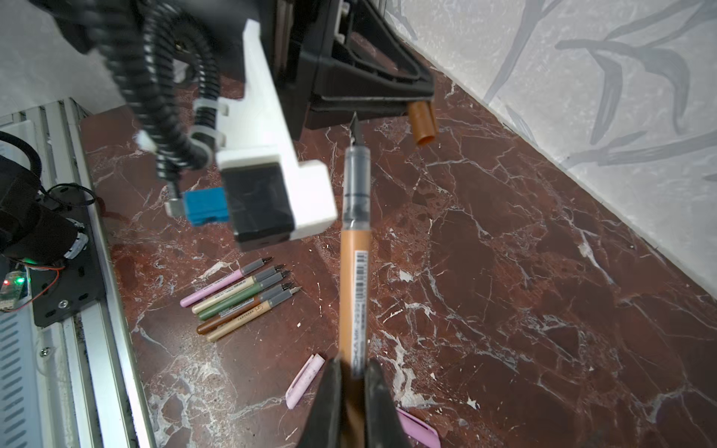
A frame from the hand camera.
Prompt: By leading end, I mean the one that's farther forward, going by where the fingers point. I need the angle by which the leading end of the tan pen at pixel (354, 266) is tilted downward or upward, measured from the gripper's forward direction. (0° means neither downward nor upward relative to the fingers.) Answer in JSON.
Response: {"direction": "up", "degrees": 57}

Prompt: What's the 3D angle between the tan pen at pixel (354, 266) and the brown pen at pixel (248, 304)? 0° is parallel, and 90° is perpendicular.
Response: 63 deg

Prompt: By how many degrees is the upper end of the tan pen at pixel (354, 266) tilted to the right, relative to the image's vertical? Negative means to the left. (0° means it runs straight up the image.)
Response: 1

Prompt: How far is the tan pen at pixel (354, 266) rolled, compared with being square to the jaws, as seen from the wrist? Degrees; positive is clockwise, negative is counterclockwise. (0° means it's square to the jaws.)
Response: 2

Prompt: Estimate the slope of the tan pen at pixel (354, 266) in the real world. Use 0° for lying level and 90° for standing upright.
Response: 22 deg

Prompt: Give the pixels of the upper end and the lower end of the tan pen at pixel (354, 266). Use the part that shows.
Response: (358, 114) and (350, 447)

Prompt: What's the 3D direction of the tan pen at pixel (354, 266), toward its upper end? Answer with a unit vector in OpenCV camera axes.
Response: x=0.02, y=-0.99, z=0.12

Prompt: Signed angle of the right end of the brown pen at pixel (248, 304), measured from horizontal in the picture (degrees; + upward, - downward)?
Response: 28

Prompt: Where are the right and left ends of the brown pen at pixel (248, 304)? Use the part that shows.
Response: (291, 282) and (196, 331)

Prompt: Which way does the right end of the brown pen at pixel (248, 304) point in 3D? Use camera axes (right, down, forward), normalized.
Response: x=0.87, y=-0.40, z=0.29

